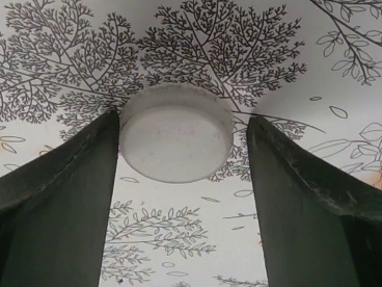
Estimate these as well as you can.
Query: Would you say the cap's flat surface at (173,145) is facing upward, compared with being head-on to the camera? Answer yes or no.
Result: no
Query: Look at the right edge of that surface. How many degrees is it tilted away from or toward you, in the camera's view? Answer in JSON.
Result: {"direction": "toward", "degrees": 6}
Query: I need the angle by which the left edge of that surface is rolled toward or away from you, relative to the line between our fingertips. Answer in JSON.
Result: {"direction": "away", "degrees": 3}
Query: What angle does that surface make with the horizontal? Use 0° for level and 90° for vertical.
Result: 5 degrees
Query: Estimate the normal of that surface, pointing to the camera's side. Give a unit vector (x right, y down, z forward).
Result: x=-0.04, y=0.69, z=-0.73
